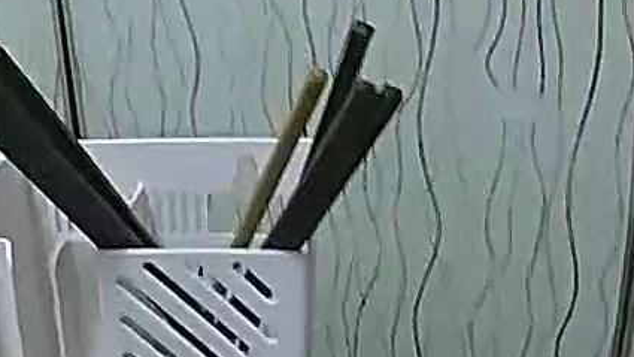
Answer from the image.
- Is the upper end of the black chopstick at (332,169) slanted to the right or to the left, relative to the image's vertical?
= Right
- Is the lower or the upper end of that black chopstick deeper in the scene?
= Lower
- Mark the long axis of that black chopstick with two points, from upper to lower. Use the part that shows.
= (387,82) and (276,255)
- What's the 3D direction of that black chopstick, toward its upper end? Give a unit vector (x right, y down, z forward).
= (0.39, -0.60, -0.70)
